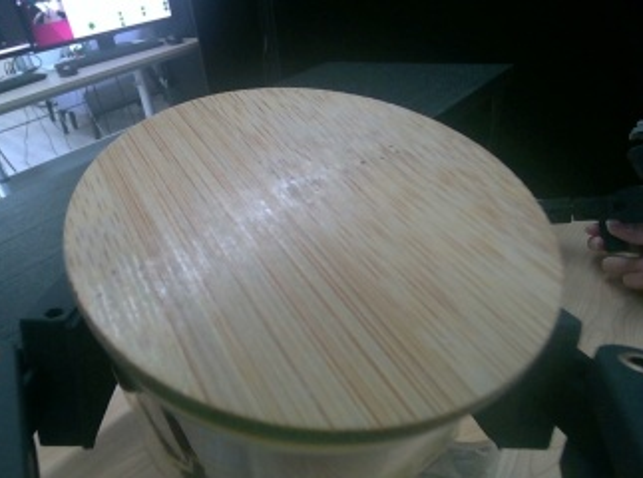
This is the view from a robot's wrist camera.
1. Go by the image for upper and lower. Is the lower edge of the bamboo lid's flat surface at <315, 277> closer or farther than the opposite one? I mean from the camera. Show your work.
Normal (right, down, forward): x=0.12, y=-0.70, z=-0.71
Result: closer
